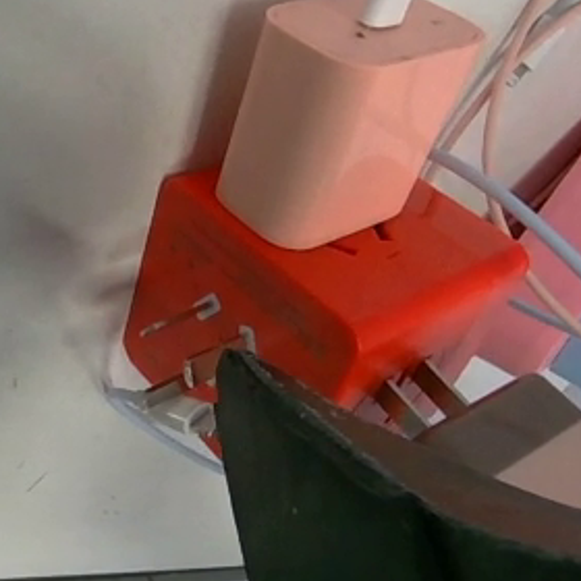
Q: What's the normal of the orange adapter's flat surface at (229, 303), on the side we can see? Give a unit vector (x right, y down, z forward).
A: x=-0.64, y=0.25, z=-0.72
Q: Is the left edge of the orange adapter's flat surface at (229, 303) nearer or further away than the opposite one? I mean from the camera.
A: Further away.
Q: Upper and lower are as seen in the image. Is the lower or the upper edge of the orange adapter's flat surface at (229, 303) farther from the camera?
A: The lower edge.
